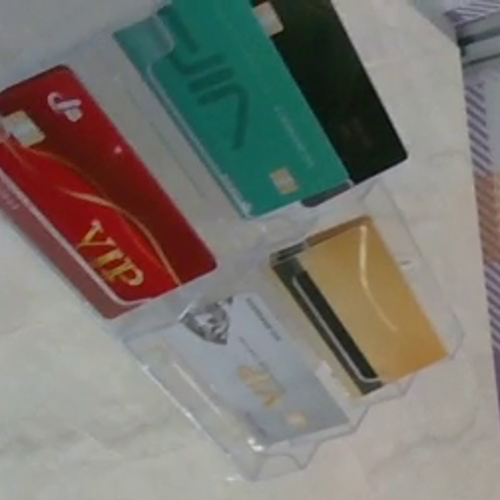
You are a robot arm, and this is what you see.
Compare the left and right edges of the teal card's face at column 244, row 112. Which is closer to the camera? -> The right edge.
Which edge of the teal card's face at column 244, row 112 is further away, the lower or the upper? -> The lower edge.
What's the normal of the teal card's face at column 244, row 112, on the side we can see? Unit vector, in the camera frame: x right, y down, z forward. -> x=-0.16, y=0.48, z=-0.86
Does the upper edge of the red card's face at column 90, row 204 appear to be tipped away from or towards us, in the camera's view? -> Towards us.
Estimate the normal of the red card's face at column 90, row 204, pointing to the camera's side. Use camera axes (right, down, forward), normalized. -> x=-0.04, y=0.41, z=-0.91
